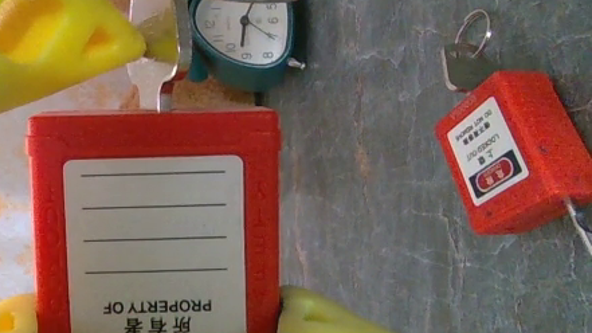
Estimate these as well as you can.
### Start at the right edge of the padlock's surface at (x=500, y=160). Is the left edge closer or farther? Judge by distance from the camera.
farther

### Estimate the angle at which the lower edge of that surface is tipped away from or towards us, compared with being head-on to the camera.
away by 2 degrees

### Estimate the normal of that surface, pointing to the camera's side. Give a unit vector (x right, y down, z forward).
x=-0.92, y=0.02, z=-0.39

